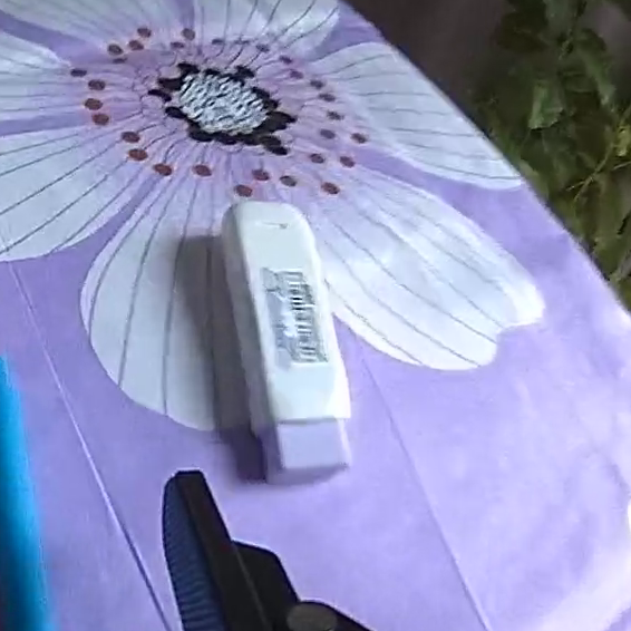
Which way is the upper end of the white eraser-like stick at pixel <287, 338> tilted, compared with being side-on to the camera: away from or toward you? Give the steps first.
Ends: upper <261, 197>; lower <306, 479>
Axis, lower to upper (right, down, forward): (-0.17, -0.89, 0.42)
Result: away
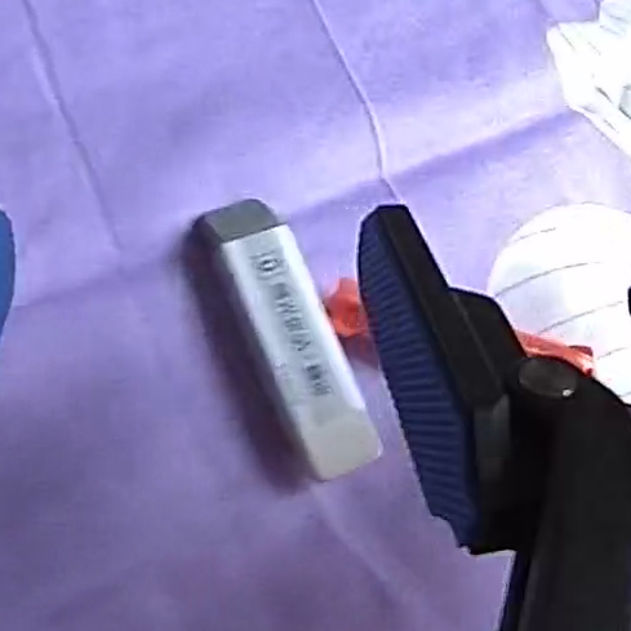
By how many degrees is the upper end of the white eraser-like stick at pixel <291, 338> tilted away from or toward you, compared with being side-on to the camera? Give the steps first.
Ends: upper <235, 200>; lower <346, 475>
Axis, lower to upper (right, down, forward): (-0.38, -0.92, 0.13)
Result: 7° away
